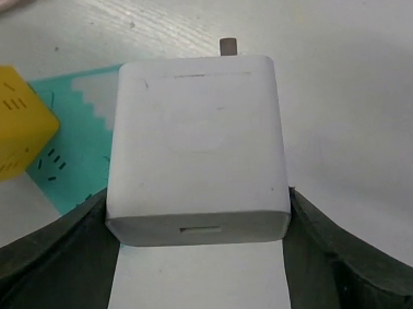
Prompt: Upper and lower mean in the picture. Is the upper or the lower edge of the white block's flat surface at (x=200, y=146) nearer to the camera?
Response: Lower

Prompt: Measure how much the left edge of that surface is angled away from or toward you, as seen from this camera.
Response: Away by 6 degrees

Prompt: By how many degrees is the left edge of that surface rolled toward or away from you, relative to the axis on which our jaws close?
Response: Away by 3 degrees

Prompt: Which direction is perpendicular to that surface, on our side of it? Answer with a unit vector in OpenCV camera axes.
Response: (-0.08, -0.39, -0.92)

